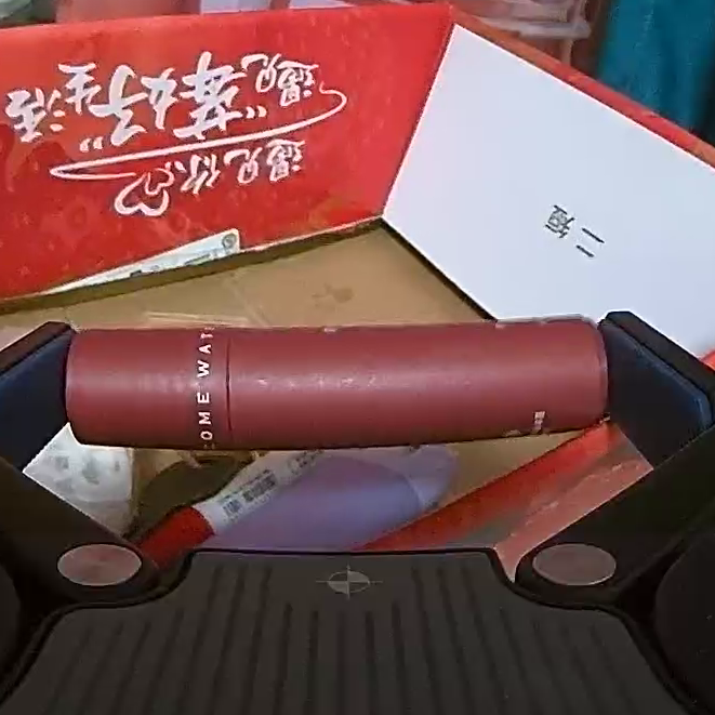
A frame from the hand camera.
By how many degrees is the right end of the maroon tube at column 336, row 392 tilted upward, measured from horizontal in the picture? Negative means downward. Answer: 2
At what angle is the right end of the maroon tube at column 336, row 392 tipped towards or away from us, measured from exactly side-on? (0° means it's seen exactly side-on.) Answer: 6 degrees away from us
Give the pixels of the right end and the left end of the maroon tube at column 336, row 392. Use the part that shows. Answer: column 605, row 374 and column 65, row 391
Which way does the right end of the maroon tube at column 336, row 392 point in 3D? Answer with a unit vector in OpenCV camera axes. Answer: x=0.99, y=-0.03, z=0.12
